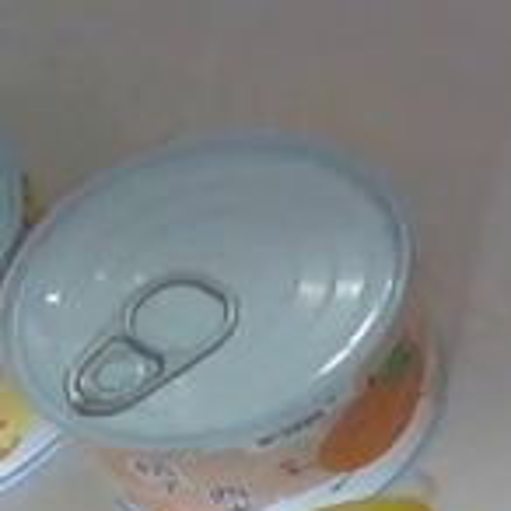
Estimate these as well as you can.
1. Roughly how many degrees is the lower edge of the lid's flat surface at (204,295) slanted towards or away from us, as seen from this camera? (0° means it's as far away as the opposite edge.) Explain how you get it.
Normal (right, down, forward): (-0.22, -0.48, -0.85)
Result: towards by 28 degrees
